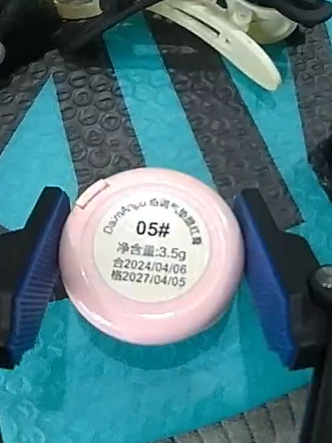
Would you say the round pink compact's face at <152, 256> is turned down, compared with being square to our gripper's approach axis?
No
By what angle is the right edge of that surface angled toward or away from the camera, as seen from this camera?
Away by 2 degrees
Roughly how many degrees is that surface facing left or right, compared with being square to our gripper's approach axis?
Right by 2 degrees
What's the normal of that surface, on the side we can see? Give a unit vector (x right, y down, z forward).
[0.07, -0.20, -0.98]
